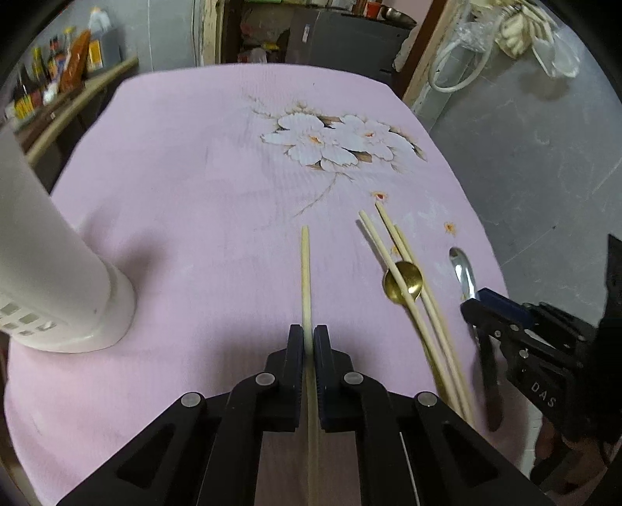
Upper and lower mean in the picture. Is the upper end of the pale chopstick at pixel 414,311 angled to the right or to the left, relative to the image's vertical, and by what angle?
To the left by 26°.
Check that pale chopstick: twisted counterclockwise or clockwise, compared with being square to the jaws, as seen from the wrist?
Counterclockwise.
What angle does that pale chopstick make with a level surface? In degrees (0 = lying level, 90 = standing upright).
3°.
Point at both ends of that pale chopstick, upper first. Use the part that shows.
359,211 and 458,414
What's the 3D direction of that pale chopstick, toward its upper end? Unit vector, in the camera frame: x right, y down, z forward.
x=-0.42, y=-0.84, z=0.34
